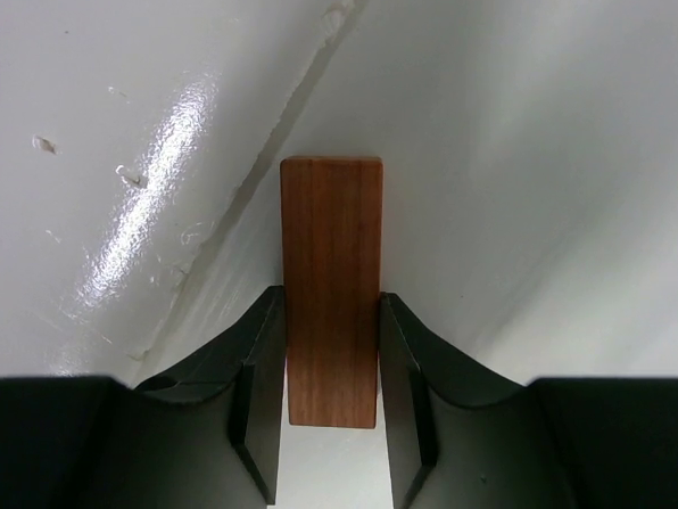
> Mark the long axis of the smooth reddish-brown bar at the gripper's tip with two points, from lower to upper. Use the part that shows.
(333, 428) and (332, 157)
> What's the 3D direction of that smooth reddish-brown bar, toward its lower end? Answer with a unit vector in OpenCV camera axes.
(0.00, 0.96, 0.28)
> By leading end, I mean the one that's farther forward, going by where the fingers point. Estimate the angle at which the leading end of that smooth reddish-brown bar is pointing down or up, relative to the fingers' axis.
up by 55 deg
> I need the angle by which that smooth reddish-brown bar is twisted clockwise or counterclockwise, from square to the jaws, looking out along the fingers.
0 deg
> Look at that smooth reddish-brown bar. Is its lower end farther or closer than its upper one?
farther
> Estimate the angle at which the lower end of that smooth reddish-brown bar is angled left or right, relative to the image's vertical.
0 deg
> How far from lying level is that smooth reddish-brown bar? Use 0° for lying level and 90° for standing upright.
2 deg
